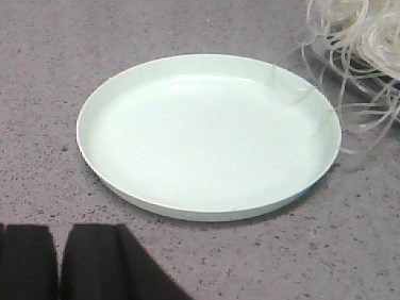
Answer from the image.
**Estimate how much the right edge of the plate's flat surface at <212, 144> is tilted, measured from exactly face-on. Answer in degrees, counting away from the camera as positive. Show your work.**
Normal (right, down, forward): (0.01, -0.76, -0.65)
Result: 2

